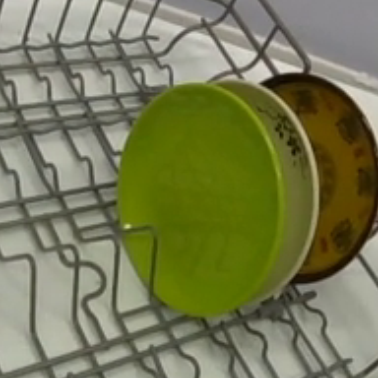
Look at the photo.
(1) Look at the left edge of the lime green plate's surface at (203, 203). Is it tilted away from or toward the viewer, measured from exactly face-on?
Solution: Away from the viewer.
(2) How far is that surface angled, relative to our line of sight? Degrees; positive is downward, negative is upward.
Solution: 5
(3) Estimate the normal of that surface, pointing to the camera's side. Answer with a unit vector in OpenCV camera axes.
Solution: (-0.71, 0.05, -0.71)
